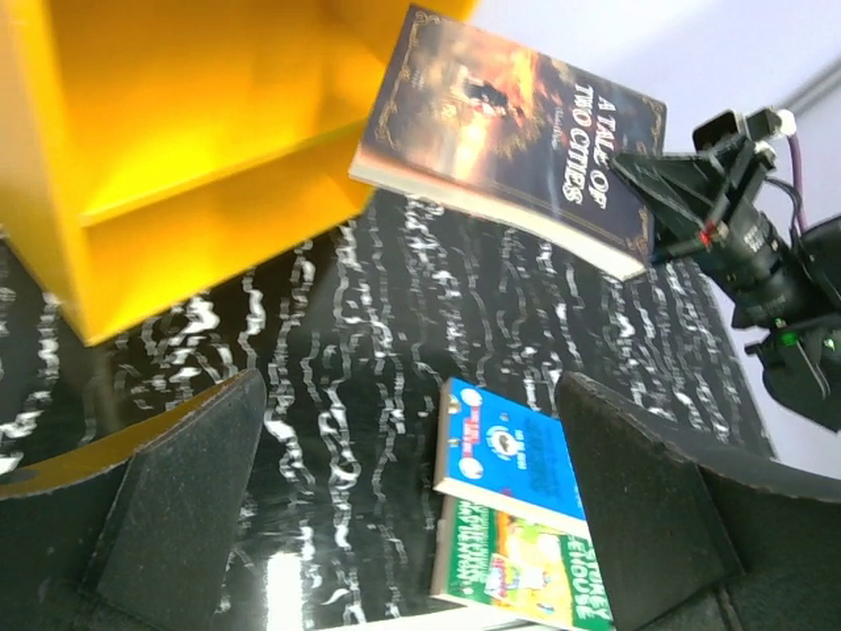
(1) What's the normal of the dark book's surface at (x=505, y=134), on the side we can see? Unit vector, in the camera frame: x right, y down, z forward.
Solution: x=0.25, y=-0.36, z=-0.90
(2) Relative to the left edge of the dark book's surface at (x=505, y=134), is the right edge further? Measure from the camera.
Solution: yes
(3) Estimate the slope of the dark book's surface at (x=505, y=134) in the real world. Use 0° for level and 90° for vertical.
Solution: 12°
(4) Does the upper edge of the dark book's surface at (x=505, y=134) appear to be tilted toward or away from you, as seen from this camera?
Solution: away from me
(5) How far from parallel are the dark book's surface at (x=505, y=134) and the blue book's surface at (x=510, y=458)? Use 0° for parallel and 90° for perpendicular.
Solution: 26°
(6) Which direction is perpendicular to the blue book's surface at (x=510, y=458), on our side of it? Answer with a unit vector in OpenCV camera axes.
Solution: x=0.45, y=-0.64, z=-0.62
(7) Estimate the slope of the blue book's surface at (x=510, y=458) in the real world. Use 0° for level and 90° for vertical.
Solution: 15°
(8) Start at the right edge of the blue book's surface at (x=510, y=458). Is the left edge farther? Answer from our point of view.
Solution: no
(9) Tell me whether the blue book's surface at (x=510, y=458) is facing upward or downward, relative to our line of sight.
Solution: upward
